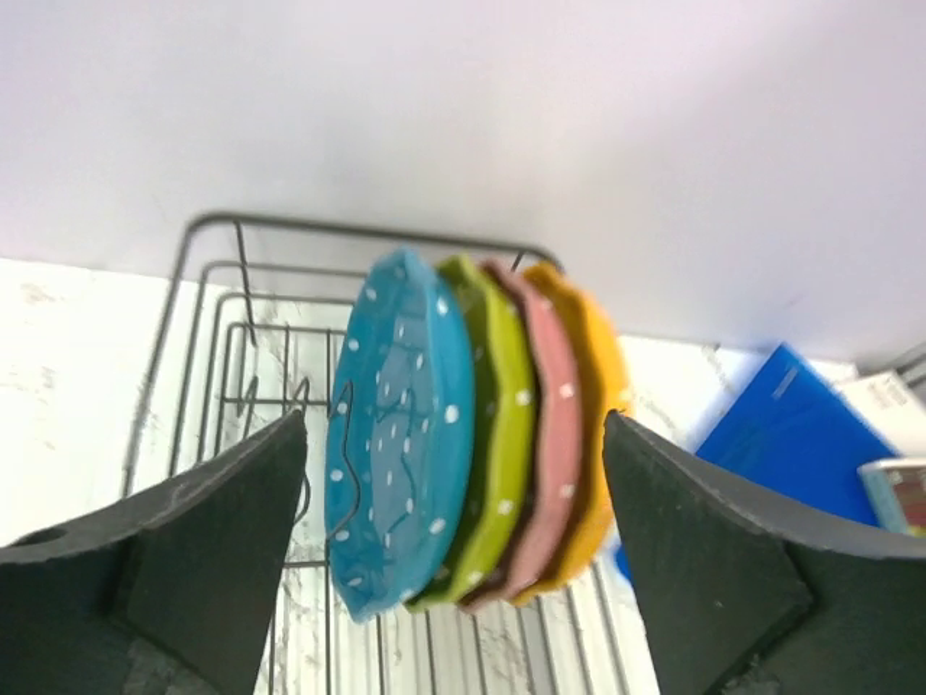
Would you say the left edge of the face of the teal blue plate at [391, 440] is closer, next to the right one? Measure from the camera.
nope
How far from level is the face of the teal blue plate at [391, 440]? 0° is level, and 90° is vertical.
81°
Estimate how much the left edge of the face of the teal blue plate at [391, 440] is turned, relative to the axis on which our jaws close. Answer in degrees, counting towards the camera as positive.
-64
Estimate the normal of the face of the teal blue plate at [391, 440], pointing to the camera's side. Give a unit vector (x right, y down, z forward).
(-0.90, -0.11, -0.43)
